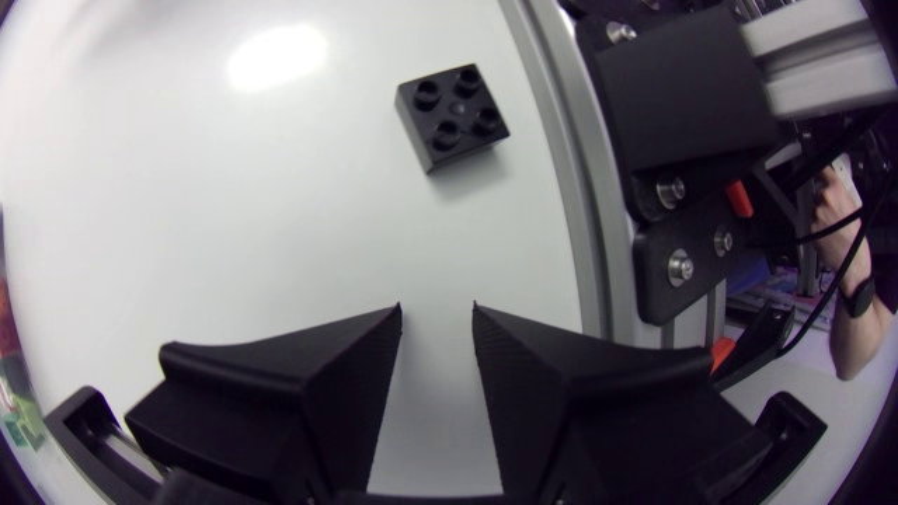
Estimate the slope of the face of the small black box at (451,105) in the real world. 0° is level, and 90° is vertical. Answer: 3°
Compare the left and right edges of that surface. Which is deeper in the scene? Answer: right
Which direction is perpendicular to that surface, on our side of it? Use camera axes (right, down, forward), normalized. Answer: x=0.19, y=0.06, z=-0.98
